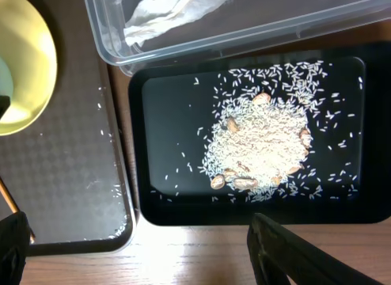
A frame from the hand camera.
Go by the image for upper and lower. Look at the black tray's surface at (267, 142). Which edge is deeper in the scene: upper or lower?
lower

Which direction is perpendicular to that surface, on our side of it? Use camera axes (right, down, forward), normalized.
[0.06, 0.19, -0.98]

